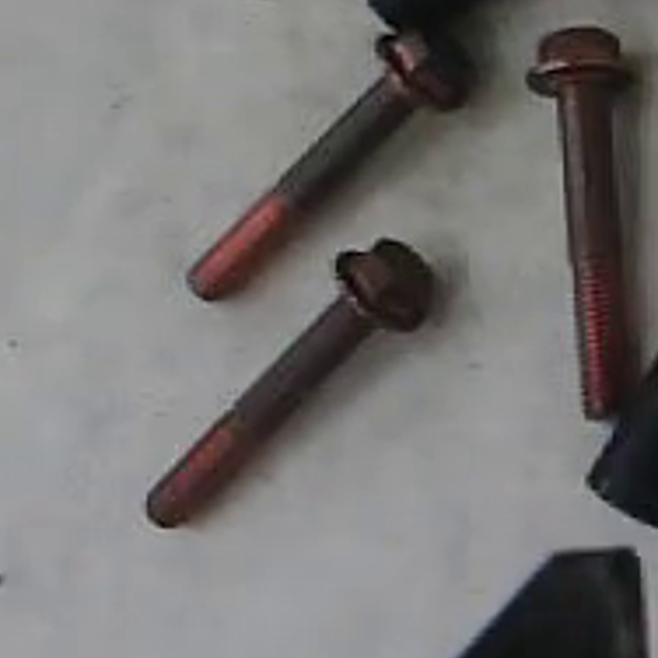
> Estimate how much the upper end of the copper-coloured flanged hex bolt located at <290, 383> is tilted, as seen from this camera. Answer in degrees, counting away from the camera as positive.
-32
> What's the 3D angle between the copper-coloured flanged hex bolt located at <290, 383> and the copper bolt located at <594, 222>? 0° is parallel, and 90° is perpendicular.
60 degrees
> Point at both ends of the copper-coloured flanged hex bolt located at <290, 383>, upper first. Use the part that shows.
<415, 253> and <155, 523>
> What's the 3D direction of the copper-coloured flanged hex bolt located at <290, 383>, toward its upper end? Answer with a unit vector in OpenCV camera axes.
x=0.58, y=-0.65, z=-0.50
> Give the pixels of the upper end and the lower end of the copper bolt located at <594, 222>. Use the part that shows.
<576, 28> and <611, 417>
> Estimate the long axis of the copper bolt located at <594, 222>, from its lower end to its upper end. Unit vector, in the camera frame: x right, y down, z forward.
x=-0.06, y=-0.98, z=0.20
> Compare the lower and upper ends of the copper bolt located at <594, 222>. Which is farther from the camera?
the upper end
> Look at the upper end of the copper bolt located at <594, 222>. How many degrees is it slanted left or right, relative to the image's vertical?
5 degrees left
